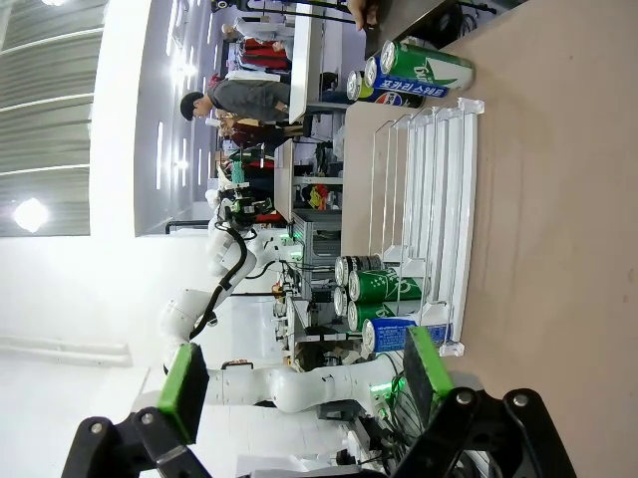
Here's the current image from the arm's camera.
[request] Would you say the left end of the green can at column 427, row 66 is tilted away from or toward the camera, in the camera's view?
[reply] toward
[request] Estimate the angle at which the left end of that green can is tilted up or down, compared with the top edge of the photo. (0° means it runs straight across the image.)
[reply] up by 13°
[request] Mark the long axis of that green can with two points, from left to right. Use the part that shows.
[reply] column 380, row 56 and column 473, row 78
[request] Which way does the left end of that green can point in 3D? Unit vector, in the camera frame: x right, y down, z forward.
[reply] [-0.99, -0.06, -0.15]
